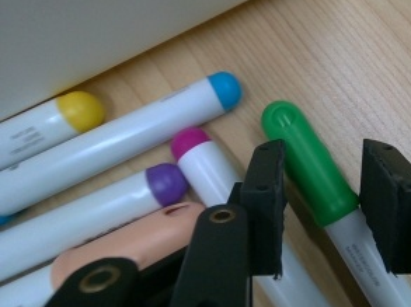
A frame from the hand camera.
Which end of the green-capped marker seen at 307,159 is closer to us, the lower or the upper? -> The lower end
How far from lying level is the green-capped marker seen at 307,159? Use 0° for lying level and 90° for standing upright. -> 2°
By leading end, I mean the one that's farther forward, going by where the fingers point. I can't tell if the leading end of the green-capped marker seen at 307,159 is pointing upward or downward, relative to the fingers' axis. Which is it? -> Upward
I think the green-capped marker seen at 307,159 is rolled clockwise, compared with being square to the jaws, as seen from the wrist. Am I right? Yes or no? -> No
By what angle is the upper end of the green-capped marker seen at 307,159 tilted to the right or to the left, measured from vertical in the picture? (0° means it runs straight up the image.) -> 31° to the left
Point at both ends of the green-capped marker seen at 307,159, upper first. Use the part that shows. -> 273,102 and 341,217
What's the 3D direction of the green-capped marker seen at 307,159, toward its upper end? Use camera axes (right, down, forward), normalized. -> (-0.42, -0.85, 0.31)
